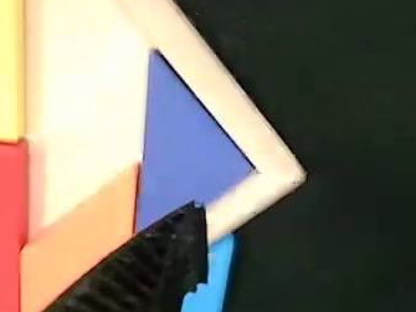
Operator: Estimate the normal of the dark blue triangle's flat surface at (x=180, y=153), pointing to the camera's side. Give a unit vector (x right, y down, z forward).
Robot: (-0.03, 0.35, -0.94)
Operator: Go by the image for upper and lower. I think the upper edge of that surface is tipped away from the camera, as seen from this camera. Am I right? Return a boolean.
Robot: False
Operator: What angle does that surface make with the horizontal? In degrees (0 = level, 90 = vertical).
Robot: 3 degrees.
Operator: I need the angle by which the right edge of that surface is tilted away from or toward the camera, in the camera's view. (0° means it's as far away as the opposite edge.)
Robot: Toward by 5 degrees.
